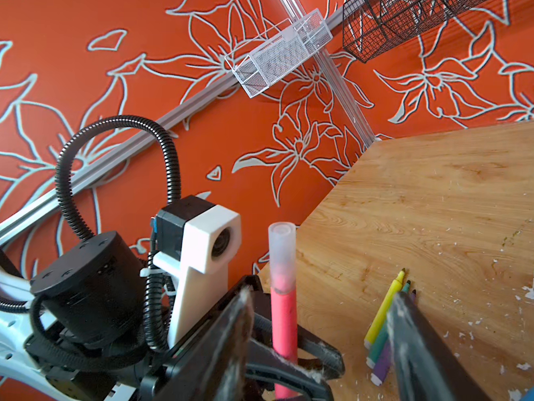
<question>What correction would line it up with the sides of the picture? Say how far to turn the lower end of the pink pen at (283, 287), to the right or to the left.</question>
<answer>turn it left by 2 degrees</answer>
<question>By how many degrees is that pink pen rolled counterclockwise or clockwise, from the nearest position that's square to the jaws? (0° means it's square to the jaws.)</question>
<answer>0 degrees</answer>
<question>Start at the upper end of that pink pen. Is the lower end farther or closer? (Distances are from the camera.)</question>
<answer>farther</answer>
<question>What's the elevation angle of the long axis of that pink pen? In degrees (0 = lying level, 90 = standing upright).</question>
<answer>56 degrees</answer>
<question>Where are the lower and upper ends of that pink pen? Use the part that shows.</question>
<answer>(285, 364) and (281, 222)</answer>
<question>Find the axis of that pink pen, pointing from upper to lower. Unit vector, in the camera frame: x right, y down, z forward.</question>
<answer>x=0.06, y=0.92, z=0.38</answer>
